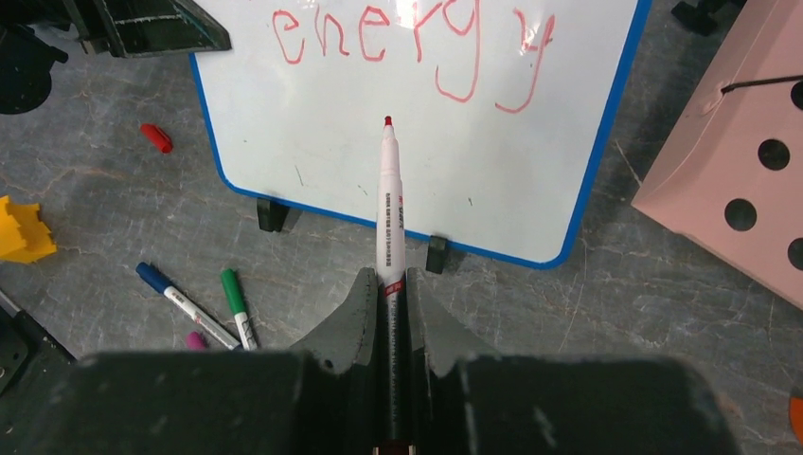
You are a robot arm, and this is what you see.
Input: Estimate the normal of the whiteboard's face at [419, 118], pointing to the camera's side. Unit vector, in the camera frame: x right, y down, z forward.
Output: (-0.37, 0.55, -0.75)
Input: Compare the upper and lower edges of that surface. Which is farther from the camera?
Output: the lower edge
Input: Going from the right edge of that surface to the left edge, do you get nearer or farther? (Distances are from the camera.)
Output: farther
